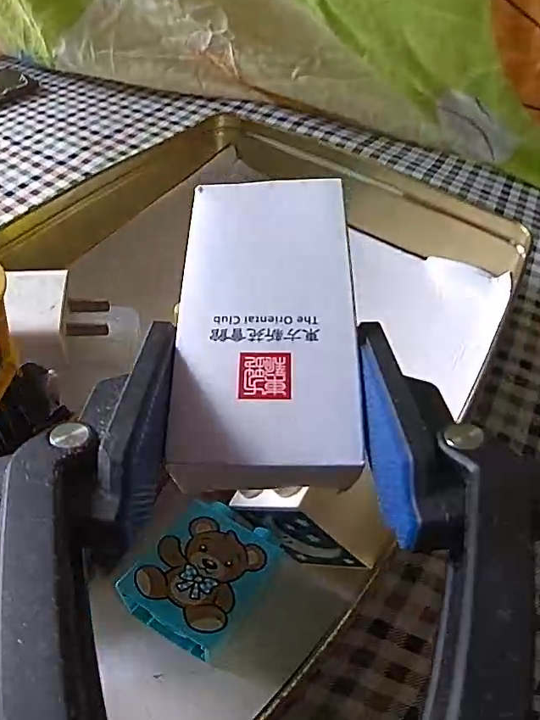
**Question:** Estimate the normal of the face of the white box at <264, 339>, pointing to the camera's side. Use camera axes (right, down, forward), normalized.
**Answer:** (-0.06, -0.41, -0.91)

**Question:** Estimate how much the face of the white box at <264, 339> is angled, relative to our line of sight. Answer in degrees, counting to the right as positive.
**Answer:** -4

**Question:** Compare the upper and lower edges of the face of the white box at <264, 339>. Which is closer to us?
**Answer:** Lower

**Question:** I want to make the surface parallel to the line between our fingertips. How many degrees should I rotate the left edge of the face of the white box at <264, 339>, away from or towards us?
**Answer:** Turn it towards us by 4 degrees

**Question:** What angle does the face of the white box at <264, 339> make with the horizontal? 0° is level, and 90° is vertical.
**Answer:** 15 degrees

